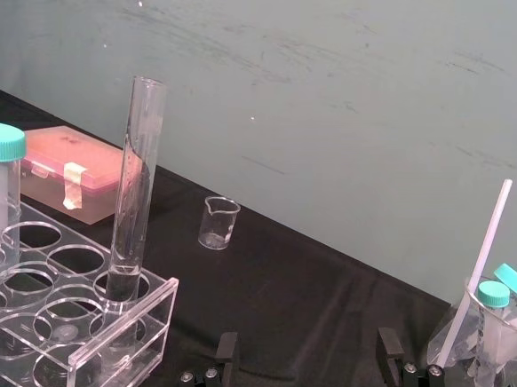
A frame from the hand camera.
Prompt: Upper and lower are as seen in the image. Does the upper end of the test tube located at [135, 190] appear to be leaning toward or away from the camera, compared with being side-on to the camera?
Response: toward

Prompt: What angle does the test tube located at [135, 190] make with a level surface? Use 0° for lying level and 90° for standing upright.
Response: 78 degrees

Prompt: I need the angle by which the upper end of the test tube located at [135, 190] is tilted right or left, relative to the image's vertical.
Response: right by 7 degrees

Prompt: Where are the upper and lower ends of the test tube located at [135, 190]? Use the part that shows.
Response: [150, 78] and [122, 301]

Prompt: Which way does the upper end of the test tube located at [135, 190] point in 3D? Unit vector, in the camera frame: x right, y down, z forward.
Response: (0.21, -0.95, -0.22)

